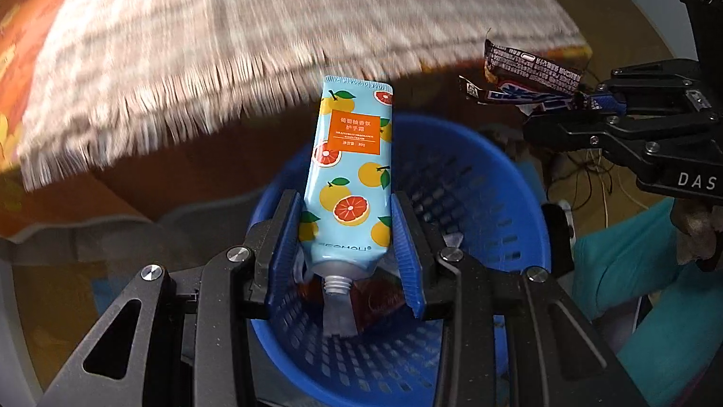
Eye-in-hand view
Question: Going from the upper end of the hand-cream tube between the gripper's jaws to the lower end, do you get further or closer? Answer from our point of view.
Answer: Closer.

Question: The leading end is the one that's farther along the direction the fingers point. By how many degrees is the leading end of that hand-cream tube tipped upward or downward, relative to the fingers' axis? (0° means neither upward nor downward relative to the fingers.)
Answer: Up by 40 degrees.

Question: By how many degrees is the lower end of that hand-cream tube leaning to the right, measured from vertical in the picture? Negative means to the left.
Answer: -5

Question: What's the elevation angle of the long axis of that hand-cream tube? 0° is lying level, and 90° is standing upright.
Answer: 5 degrees.

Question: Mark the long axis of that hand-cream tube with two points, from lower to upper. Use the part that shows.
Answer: (x=338, y=296) and (x=358, y=78)

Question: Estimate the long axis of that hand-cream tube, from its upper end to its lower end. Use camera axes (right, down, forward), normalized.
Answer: x=-0.06, y=0.94, z=-0.34

